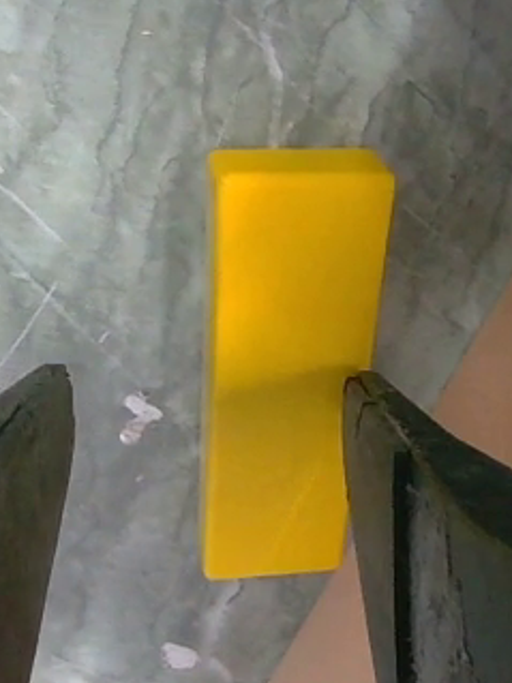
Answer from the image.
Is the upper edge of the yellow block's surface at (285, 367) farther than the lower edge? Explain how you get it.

Normal (right, down, forward): [0.10, 0.55, -0.83]
Result: no

